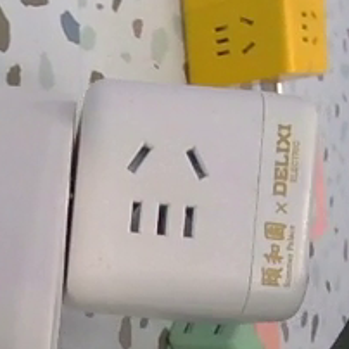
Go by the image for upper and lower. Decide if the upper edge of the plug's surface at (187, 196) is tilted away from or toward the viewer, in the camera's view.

Away

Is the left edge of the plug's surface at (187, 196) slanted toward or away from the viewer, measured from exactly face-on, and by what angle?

13° toward

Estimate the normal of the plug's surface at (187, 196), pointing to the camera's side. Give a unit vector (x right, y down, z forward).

(0.21, -0.23, -0.95)

